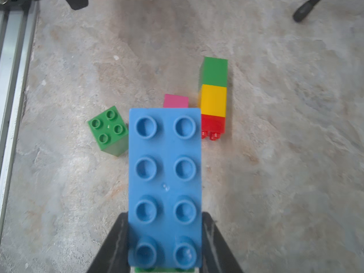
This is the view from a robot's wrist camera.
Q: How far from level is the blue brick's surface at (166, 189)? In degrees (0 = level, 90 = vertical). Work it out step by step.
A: Normal (right, down, forward): x=0.02, y=0.04, z=-1.00
Up: x=0.13, y=-0.18, z=-0.98
Result: 14 degrees
